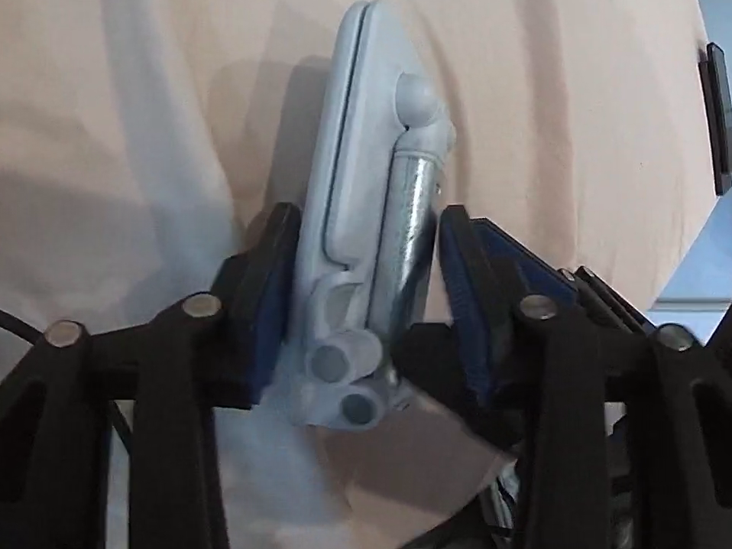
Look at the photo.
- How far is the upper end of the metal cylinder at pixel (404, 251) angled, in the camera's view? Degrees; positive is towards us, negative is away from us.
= 1
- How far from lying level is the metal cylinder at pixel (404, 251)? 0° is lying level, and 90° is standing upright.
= 3°.
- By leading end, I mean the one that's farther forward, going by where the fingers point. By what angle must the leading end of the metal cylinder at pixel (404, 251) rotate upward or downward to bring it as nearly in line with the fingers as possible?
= Turn it down by 56°.
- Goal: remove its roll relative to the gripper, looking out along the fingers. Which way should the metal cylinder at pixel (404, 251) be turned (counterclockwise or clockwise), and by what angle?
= Turn it CCW by 14°.
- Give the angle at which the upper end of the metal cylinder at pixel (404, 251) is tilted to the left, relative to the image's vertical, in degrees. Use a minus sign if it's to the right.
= -11
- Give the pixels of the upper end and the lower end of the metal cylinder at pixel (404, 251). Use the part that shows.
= (423, 154) and (384, 347)
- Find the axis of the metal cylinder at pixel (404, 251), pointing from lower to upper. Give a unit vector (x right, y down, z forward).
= x=0.20, y=-0.98, z=-0.07
